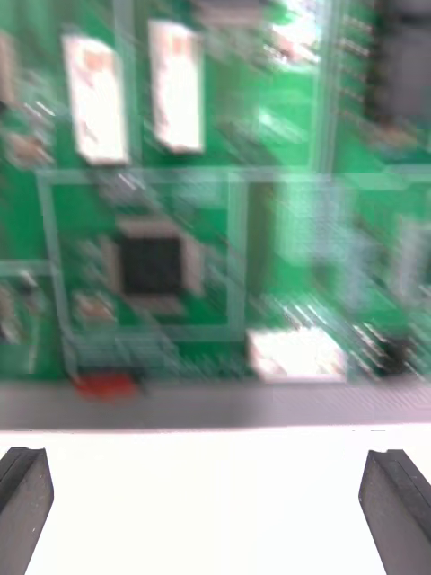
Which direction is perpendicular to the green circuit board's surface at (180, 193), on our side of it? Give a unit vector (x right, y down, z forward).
(0.02, 0.34, -0.94)
